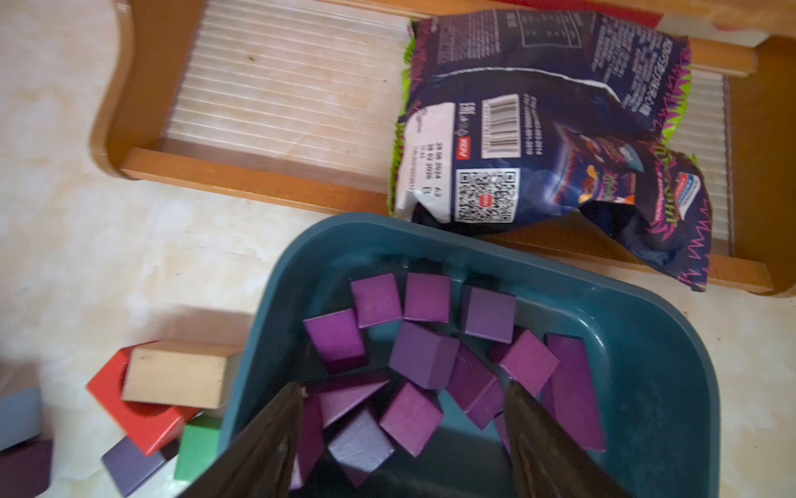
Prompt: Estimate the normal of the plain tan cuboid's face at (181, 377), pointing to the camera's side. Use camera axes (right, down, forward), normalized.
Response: [0.04, -0.15, -0.99]

